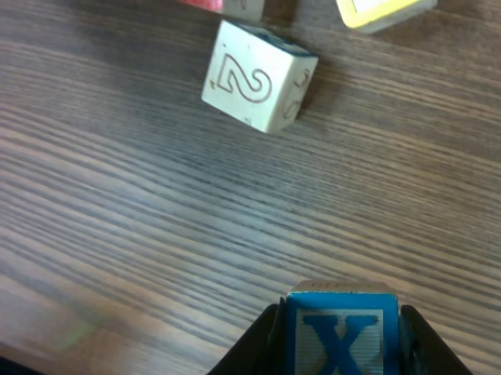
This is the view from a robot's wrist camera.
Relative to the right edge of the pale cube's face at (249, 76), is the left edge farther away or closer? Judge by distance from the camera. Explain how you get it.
Normal (right, down, forward): [-0.45, 0.34, -0.82]
Result: farther away

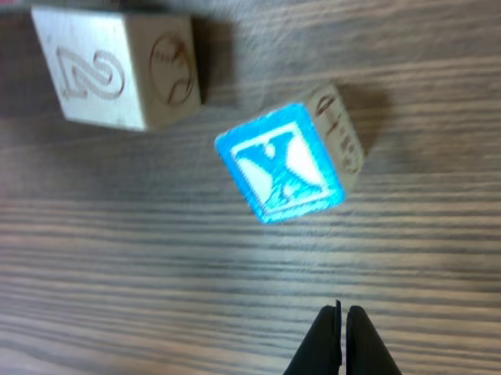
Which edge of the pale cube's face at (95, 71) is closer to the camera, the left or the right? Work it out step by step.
Normal (right, down, forward): [-0.43, 0.44, -0.79]
Result: the right edge

